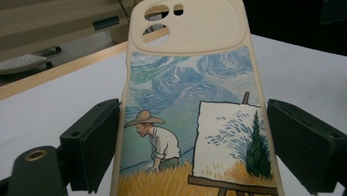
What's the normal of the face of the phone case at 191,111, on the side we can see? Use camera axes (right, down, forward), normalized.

(-0.06, -0.39, -0.92)

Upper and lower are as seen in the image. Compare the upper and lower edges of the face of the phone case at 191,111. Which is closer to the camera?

lower

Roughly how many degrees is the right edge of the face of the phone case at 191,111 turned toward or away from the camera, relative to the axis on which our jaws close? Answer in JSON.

{"direction": "toward", "degrees": 3}

